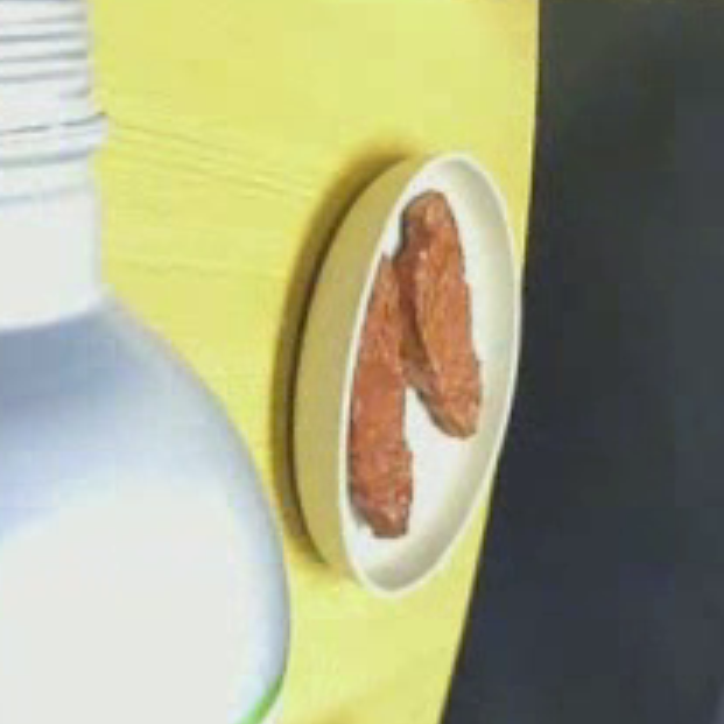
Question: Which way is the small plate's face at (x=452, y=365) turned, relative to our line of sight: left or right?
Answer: Right

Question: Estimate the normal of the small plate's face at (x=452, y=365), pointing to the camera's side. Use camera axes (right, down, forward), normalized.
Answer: x=0.89, y=0.06, z=-0.46

